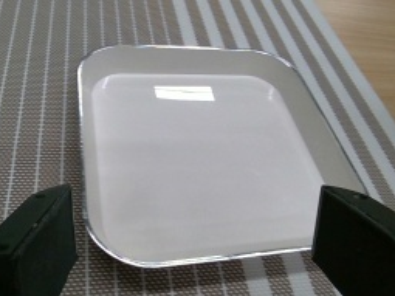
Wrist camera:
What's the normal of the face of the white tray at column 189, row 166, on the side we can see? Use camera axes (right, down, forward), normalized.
x=0.23, y=-0.63, z=-0.74
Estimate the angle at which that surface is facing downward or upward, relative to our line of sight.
37° upward
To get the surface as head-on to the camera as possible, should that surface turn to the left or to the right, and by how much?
turn it 15° to the left
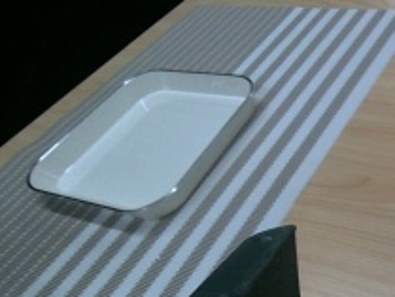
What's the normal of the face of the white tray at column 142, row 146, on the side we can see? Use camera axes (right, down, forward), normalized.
x=-0.48, y=-0.69, z=-0.54
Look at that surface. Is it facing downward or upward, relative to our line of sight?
upward
